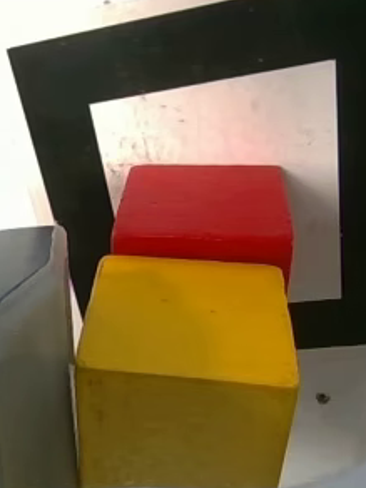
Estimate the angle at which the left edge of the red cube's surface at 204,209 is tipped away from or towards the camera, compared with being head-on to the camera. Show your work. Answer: Normal (right, down, forward): (0.02, -0.86, -0.51)
Result: 4 degrees towards the camera
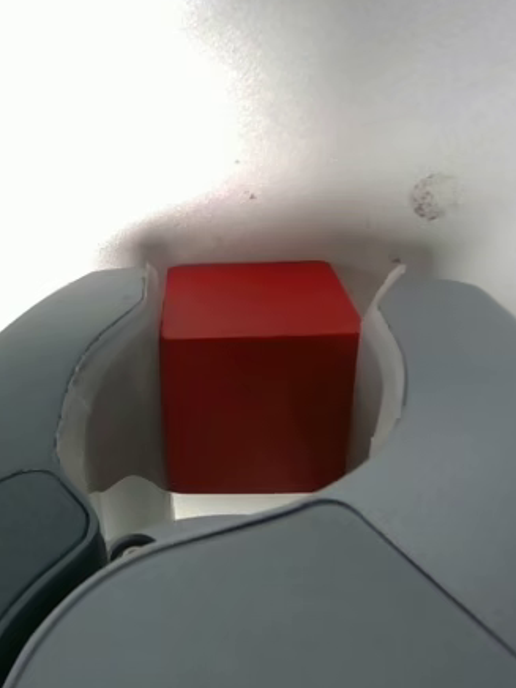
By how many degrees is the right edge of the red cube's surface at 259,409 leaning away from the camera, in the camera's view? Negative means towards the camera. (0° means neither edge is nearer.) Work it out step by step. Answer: Normal (right, down, forward): (0.07, 0.42, -0.91)
Result: 4
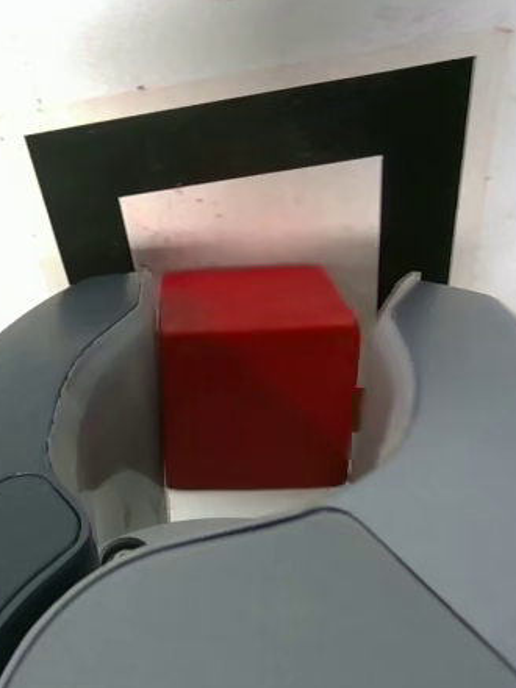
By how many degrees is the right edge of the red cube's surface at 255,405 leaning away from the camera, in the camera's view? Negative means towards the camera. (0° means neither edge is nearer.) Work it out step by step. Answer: Normal (right, down, forward): (0.12, 0.30, -0.95)
Result: 7
